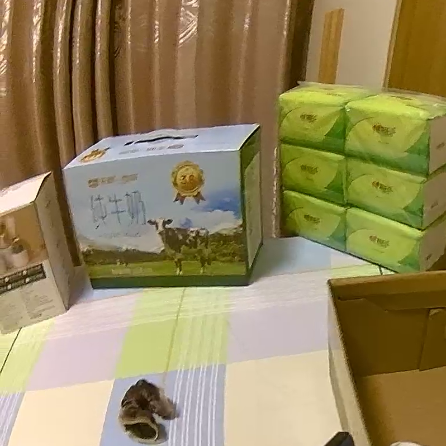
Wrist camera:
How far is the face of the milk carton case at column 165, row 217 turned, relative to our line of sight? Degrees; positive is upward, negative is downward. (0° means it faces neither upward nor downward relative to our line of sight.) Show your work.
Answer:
Normal (right, down, forward): [-0.24, 0.42, -0.88]
Result: -26
